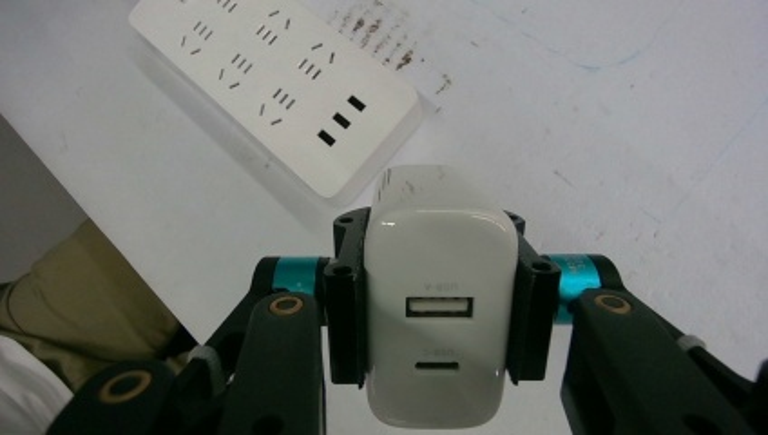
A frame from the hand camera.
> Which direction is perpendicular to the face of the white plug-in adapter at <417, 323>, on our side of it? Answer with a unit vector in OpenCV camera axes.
[-0.01, 0.29, -0.96]
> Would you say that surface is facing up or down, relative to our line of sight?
down
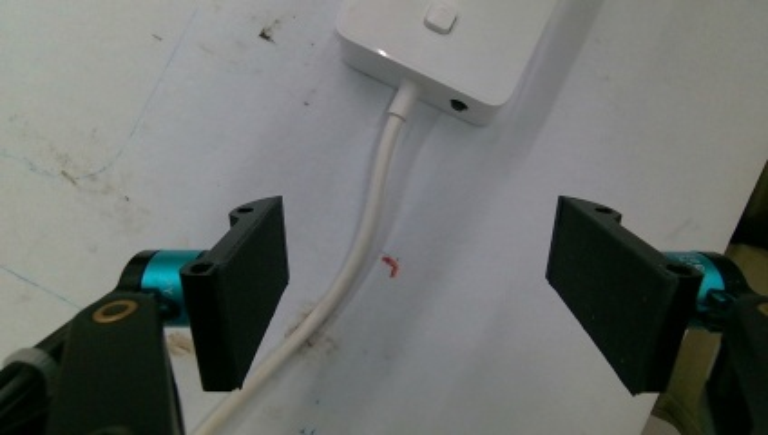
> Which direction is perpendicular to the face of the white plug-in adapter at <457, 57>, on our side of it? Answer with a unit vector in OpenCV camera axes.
[-0.02, -0.06, -1.00]
